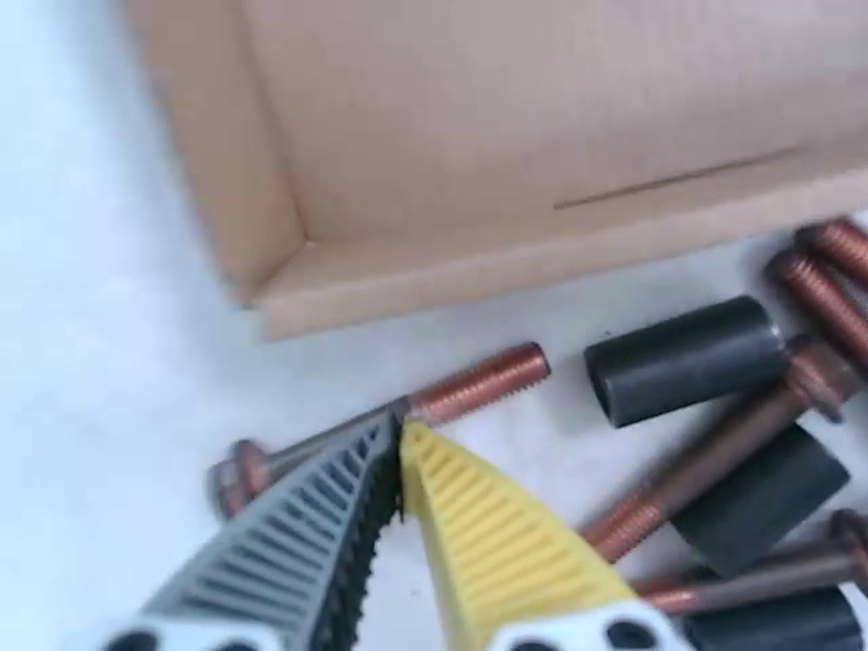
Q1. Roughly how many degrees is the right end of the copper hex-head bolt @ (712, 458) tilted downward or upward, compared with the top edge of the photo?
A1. 37° upward.

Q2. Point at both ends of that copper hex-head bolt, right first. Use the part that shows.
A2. (843, 359) and (593, 549)

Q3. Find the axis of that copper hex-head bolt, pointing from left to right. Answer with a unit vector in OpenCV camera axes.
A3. [0.69, -0.67, -0.27]

